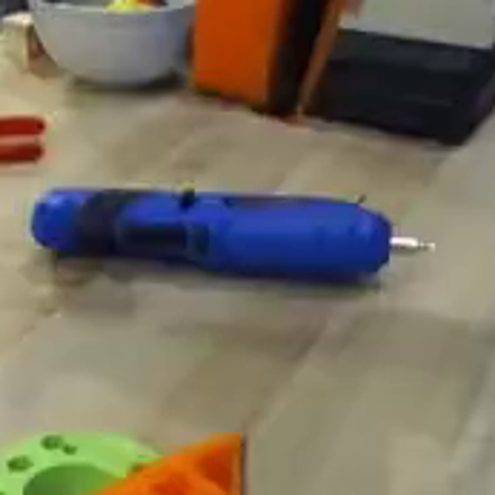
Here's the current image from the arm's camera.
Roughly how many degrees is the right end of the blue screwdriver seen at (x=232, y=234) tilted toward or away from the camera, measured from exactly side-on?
9 degrees toward.
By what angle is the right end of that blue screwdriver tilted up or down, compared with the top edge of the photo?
5 degrees down.
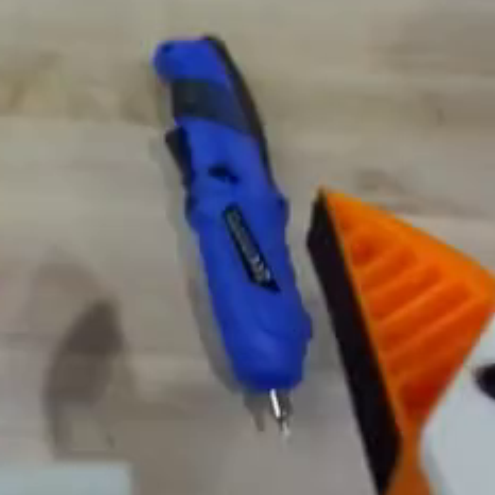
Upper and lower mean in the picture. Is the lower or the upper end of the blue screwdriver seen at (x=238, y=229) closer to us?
Lower.
